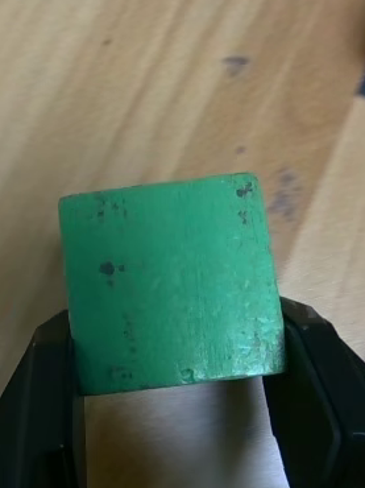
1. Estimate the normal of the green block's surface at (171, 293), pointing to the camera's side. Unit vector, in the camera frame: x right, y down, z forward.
x=0.09, y=-0.24, z=-0.97
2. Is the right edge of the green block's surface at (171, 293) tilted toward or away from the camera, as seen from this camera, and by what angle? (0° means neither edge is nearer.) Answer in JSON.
{"direction": "away", "degrees": 4}
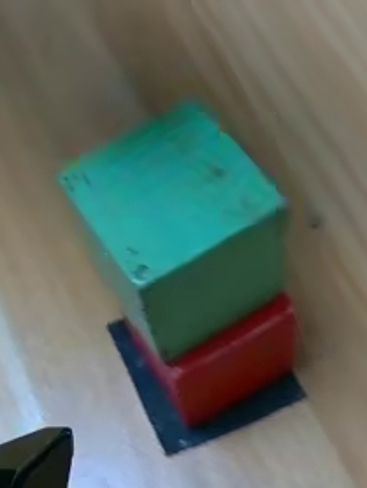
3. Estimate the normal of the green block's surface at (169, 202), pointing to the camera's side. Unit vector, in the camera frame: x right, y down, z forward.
x=-0.13, y=-0.60, z=-0.79
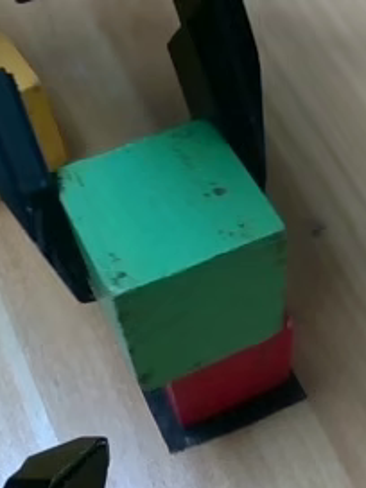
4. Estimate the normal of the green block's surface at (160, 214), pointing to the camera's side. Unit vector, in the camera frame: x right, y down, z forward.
x=-0.08, y=-0.68, z=-0.73
